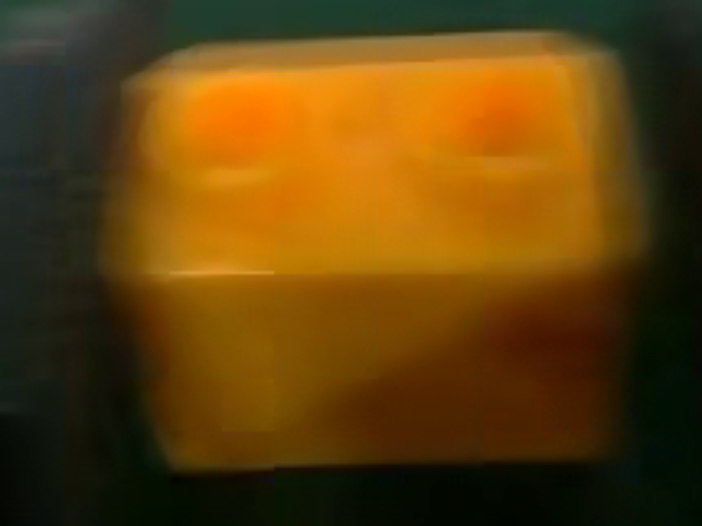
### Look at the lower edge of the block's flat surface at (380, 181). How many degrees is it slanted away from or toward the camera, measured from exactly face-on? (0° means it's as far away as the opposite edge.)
30 degrees toward the camera

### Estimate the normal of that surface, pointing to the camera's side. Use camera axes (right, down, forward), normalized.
[-0.02, -0.45, -0.89]

